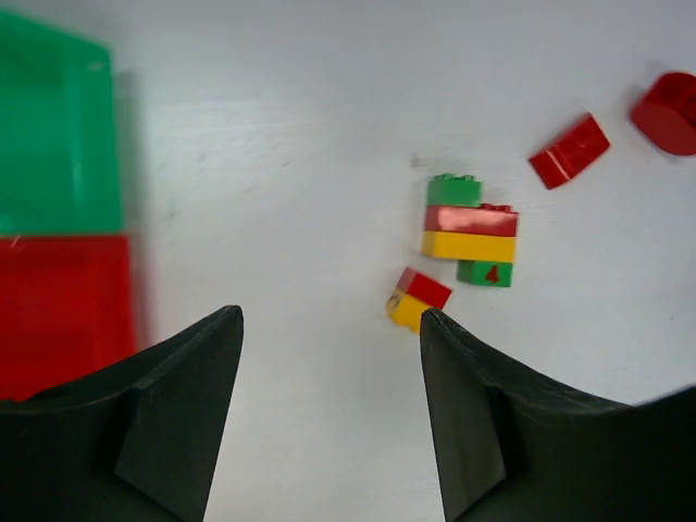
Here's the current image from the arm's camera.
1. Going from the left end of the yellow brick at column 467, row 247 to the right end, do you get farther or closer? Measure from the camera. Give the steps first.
Ends: right column 514, row 251; left column 422, row 242
Axis, left to right (right, down, forward): x=0.99, y=0.09, z=0.14
Result: Farther.
